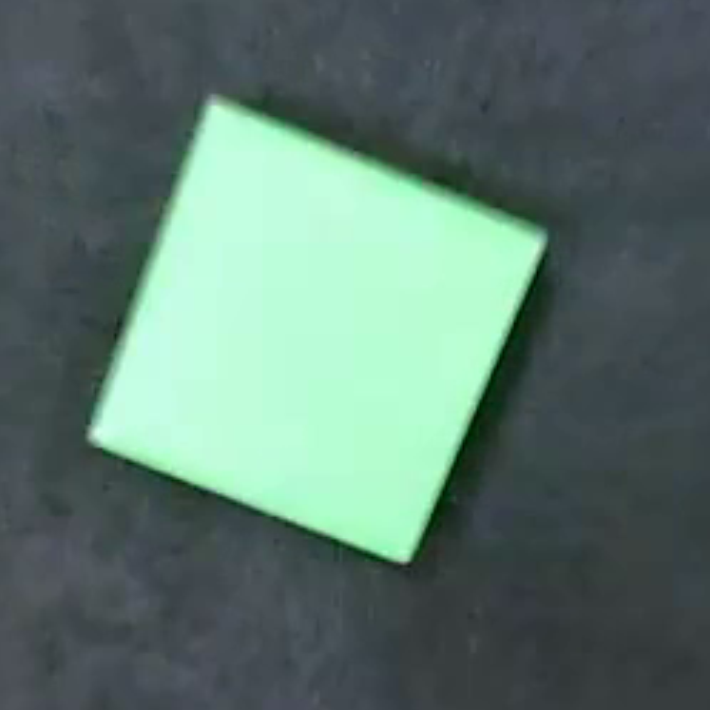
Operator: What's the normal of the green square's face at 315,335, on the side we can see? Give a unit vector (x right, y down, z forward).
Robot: (0.02, 0.05, -1.00)
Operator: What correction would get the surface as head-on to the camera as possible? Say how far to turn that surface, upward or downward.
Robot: Turn it 2° upward.
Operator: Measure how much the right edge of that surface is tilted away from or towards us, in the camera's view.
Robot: 0°.
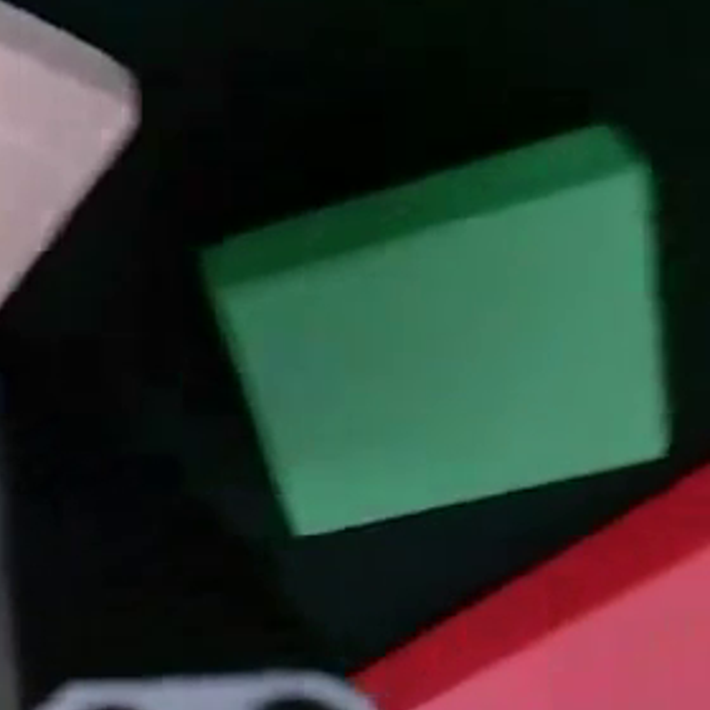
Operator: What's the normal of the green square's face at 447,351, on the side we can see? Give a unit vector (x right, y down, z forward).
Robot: (0.22, 0.64, -0.74)
